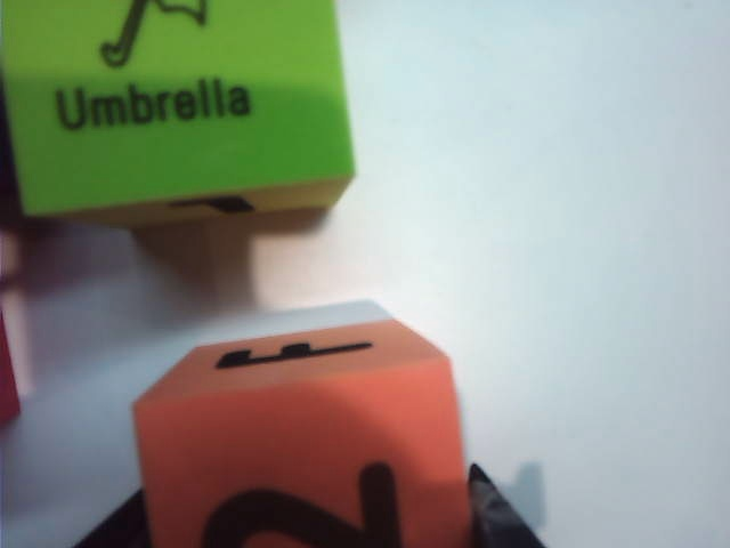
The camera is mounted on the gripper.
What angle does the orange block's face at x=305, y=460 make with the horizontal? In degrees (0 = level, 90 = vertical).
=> 3°
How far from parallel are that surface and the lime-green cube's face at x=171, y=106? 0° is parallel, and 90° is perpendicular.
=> 4°
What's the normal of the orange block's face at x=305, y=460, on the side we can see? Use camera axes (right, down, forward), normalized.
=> [0.10, -0.01, -0.99]
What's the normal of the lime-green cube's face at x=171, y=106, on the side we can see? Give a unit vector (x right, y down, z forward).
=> [0.14, 0.04, -0.99]
